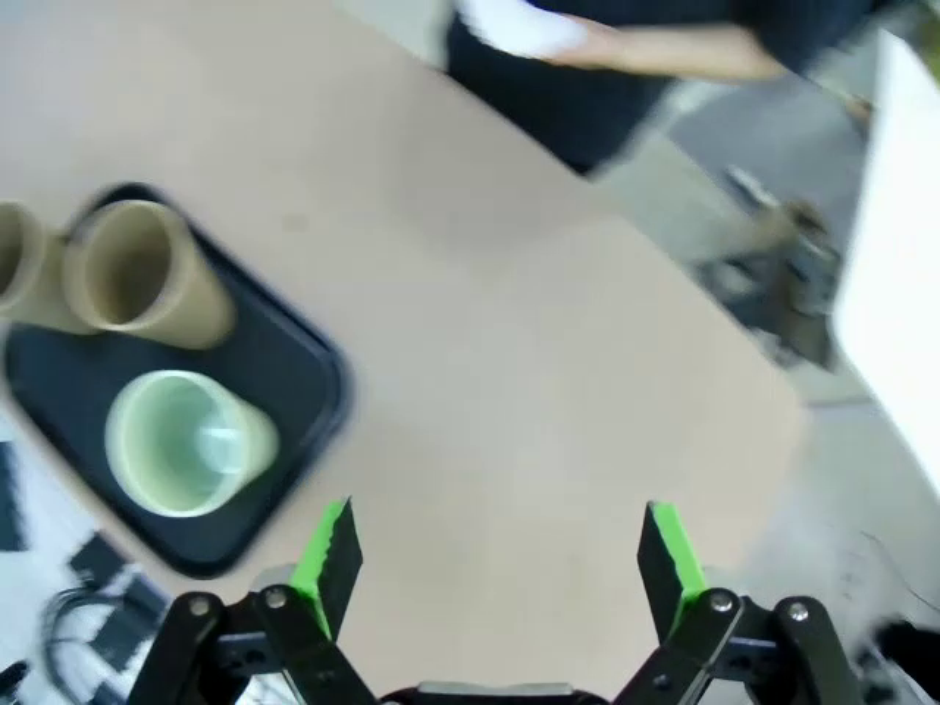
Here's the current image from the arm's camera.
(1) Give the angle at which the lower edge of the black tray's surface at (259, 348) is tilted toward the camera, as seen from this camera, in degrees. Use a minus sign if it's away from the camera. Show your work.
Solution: Normal (right, down, forward): (0.17, -0.14, -0.98)
Result: 8
